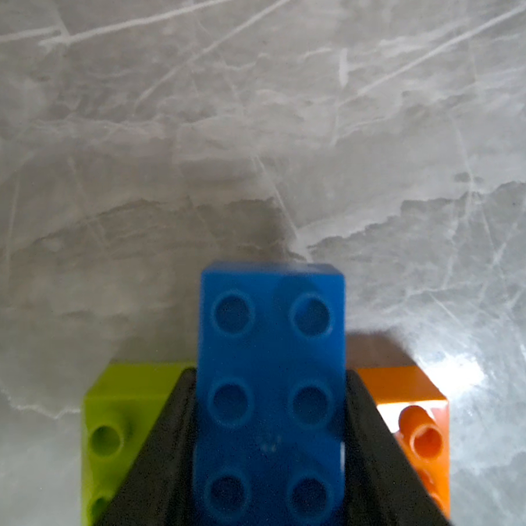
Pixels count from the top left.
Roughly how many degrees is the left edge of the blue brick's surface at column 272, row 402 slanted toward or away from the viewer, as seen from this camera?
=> 3 degrees toward.
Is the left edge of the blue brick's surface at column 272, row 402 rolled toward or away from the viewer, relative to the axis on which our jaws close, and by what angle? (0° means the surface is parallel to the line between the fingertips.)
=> 3 degrees toward.
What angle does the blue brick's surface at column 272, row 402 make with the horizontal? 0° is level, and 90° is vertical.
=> 12 degrees.
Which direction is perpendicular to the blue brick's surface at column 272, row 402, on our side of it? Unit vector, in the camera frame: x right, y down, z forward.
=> x=0.04, y=0.00, z=-1.00
